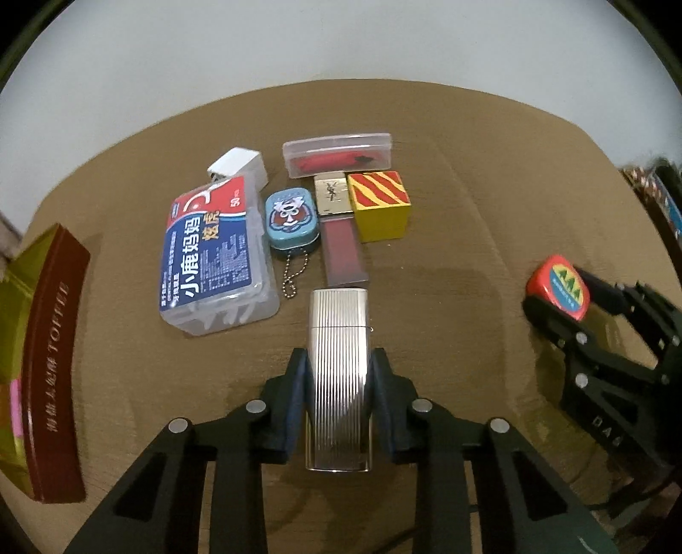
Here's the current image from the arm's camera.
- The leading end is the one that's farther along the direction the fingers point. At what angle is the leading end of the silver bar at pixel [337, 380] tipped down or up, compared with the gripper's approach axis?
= 49 degrees up
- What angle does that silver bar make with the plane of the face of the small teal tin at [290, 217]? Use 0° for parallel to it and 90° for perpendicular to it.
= 1 degree
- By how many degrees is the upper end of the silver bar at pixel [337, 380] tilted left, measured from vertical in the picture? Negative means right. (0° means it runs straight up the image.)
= -2
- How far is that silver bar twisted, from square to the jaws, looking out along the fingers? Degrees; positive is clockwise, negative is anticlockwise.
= 3
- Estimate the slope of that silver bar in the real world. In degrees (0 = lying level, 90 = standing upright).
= 0 degrees
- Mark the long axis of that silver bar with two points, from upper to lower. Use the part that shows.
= [340, 287] and [334, 471]
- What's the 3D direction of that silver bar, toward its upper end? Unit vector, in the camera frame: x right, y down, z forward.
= x=0.03, y=-0.88, z=0.47
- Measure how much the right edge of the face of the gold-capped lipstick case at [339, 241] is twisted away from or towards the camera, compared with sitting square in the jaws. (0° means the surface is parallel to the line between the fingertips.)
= 3 degrees towards
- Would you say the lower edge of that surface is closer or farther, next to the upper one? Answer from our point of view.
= Closer
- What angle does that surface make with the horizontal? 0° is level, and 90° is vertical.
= 2 degrees
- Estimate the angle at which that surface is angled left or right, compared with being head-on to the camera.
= 2 degrees left
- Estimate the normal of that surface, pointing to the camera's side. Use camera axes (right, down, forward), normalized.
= x=-0.03, y=-0.45, z=-0.89
